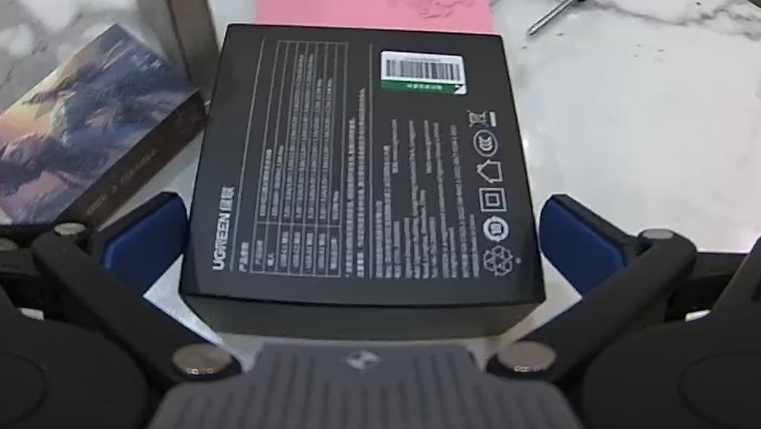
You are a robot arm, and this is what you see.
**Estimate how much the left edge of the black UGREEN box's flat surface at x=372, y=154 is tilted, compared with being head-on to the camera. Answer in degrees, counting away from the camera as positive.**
-5

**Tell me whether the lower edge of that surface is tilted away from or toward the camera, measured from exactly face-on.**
Toward.

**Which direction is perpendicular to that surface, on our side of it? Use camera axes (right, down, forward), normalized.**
[0.08, -0.42, -0.90]

